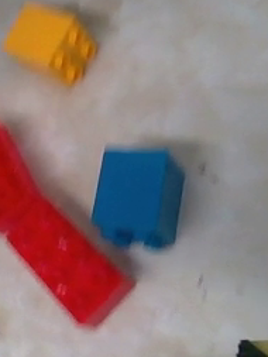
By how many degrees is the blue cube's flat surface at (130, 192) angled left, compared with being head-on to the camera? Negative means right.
20
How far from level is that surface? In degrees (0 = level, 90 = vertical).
0°
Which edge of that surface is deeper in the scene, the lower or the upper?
The upper edge
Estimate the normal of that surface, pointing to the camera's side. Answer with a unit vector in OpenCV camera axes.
x=-0.33, y=-0.31, z=-0.89
